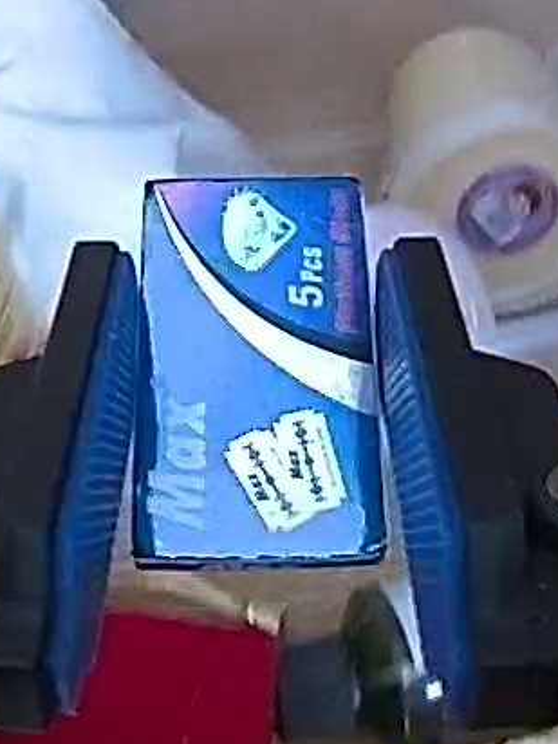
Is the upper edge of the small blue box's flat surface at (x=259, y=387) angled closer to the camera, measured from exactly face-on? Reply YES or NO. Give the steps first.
Normal (right, down, forward): (0.00, -0.31, -0.95)
Result: NO
